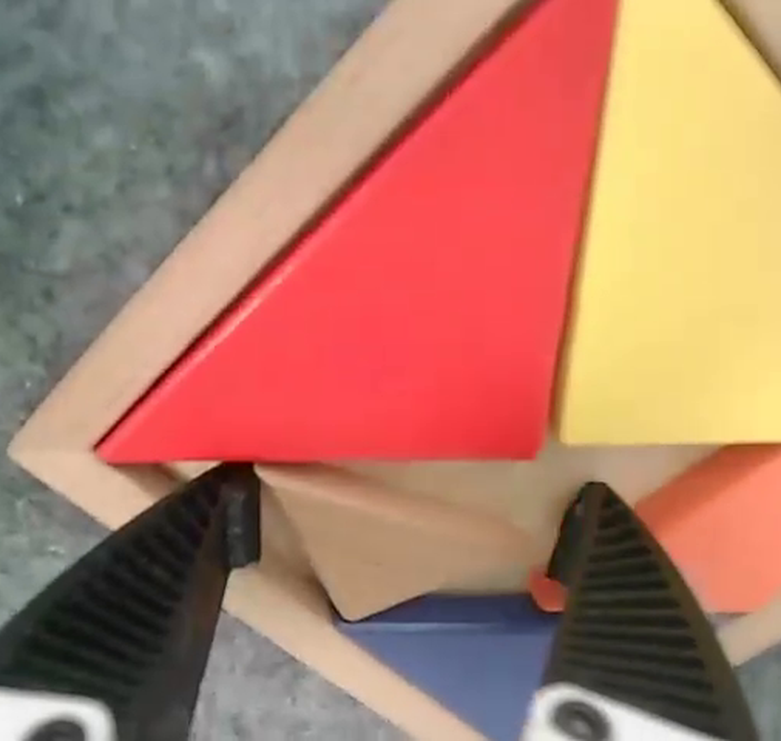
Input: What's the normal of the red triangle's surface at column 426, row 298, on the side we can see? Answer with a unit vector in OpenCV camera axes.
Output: (0.10, 0.44, -0.89)
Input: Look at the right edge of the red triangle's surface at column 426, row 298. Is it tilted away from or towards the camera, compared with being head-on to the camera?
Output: Away.
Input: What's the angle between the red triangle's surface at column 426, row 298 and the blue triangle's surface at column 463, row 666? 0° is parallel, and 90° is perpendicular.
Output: 5 degrees.
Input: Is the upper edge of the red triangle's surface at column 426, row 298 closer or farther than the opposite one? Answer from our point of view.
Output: Closer.
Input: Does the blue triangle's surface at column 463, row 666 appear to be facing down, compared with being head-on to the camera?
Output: Yep.
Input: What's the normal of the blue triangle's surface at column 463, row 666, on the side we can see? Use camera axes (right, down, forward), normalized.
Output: (0.05, 0.50, -0.87)
